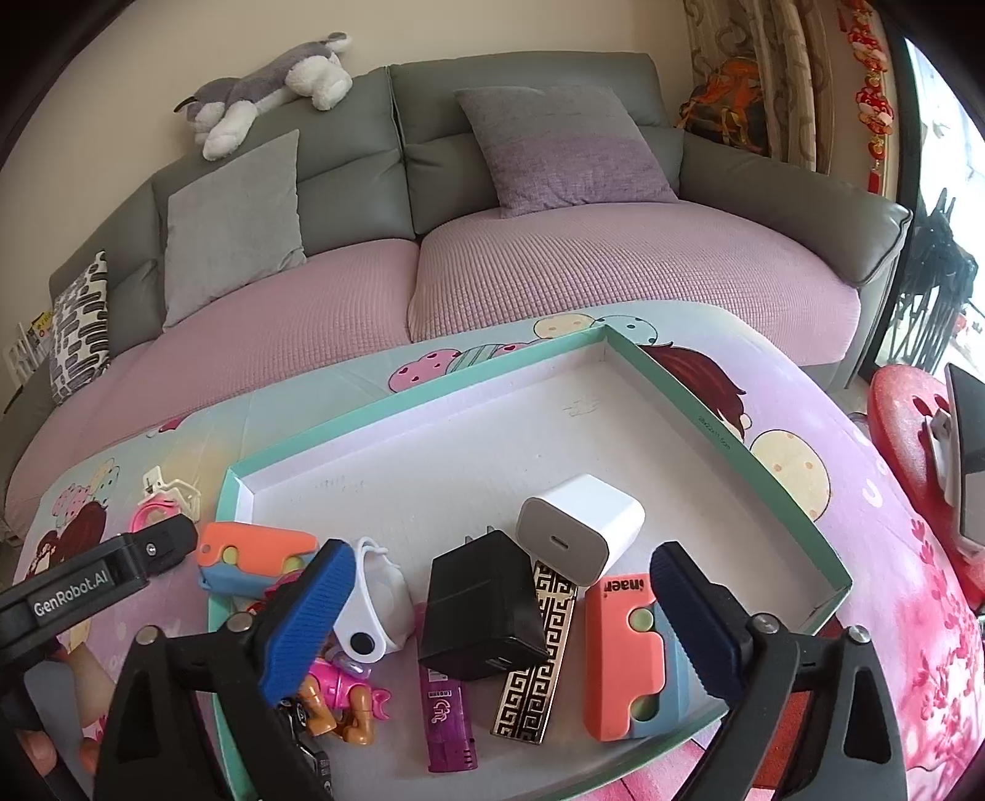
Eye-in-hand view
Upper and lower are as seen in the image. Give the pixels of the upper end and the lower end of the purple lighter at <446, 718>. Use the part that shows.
<437, 662> and <458, 771>
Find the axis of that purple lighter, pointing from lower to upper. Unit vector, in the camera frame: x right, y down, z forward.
x=-0.19, y=-0.67, z=0.72
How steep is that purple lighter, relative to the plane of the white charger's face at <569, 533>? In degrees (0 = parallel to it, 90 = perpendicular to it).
30°
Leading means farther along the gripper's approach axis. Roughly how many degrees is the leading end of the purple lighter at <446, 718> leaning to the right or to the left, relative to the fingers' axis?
to the left by 14°
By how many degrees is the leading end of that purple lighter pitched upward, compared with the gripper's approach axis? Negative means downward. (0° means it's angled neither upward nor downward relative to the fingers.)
33
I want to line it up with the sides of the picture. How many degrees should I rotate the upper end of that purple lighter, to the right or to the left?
turn it to the right by 11°
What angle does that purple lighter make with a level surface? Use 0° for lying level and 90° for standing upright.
4°
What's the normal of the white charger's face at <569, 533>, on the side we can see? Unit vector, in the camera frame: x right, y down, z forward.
x=-0.63, y=0.11, z=-0.77
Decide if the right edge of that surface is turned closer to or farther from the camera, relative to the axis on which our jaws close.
closer to the camera
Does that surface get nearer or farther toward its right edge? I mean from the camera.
nearer
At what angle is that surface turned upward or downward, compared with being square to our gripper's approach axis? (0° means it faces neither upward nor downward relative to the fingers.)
upward by 2°
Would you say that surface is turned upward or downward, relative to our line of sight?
downward
